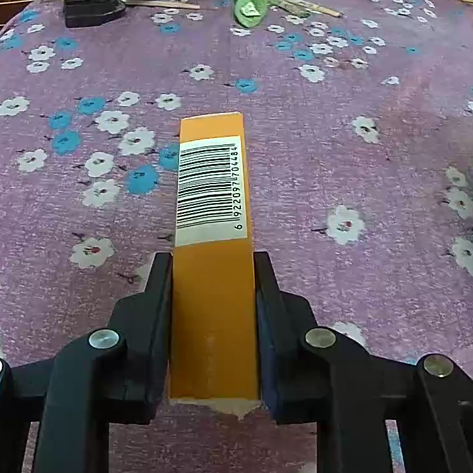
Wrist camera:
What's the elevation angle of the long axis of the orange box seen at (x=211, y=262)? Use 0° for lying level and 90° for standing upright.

8 degrees

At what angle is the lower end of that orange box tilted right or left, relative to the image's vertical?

0 degrees

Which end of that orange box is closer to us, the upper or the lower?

lower

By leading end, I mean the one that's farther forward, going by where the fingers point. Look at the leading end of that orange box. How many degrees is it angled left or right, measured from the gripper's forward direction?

right by 1 degree

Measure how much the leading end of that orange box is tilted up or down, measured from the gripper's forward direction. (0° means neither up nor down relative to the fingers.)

up by 37 degrees

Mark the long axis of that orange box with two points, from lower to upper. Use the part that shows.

(x=211, y=409) and (x=212, y=113)

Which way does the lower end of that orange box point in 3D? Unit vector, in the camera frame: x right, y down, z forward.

(0.03, 0.89, -0.46)

